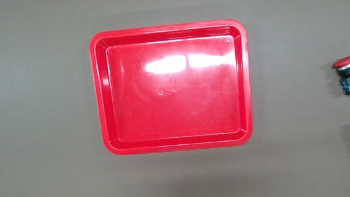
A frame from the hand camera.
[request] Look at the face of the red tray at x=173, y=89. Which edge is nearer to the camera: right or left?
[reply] Right.
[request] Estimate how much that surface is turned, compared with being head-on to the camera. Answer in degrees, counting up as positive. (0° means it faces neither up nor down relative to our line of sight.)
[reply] 2
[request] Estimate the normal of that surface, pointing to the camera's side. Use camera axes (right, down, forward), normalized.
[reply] (-0.14, 0.01, -0.99)
